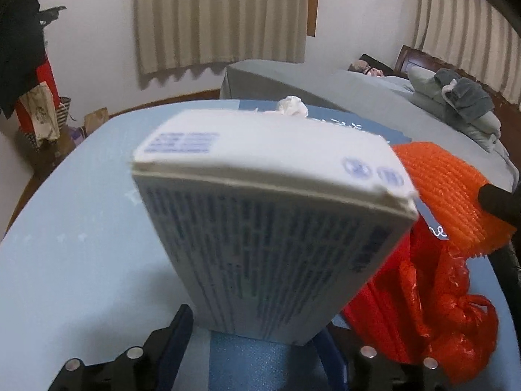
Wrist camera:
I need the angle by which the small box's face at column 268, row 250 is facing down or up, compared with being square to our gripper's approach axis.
37° down
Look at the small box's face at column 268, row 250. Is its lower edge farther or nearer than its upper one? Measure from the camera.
farther
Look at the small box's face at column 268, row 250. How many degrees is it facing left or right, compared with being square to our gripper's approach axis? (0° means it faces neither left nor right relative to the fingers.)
13° left
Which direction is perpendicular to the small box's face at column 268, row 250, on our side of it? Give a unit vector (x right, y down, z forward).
[-0.15, 0.62, -0.77]
